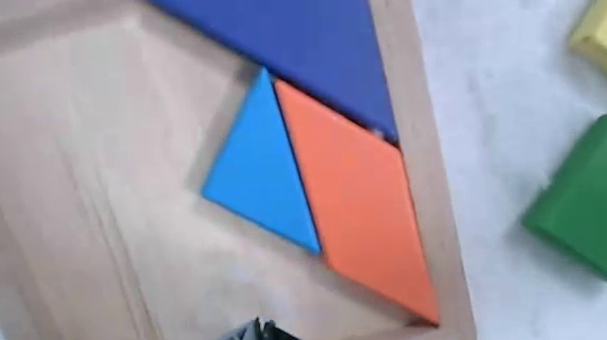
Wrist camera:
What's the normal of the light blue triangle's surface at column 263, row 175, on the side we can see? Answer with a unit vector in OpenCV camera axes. x=0.03, y=0.17, z=-0.98
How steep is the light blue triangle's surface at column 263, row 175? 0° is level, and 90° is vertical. 2°
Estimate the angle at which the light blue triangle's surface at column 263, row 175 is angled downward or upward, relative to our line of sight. down by 11°
